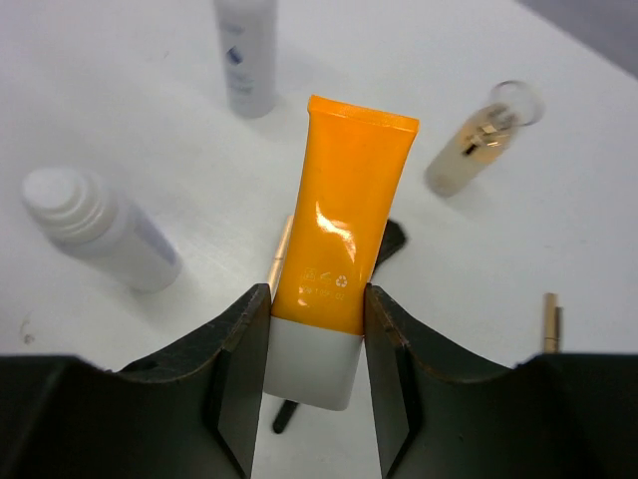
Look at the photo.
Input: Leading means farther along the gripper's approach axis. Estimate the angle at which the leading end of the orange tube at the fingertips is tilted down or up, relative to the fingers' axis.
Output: 43° up
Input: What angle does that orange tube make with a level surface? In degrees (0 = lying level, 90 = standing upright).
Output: 21°
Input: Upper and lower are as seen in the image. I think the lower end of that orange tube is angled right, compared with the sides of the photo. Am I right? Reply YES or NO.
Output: NO
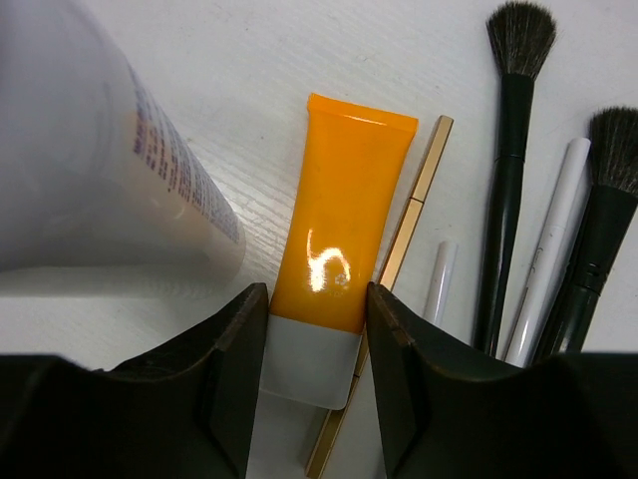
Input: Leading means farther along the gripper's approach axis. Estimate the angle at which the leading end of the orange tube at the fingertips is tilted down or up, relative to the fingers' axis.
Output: 36° up
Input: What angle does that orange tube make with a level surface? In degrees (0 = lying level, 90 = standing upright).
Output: 5°
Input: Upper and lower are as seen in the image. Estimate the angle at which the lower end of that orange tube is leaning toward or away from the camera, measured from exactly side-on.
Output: 4° toward the camera
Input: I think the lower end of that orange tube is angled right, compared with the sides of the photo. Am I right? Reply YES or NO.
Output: NO
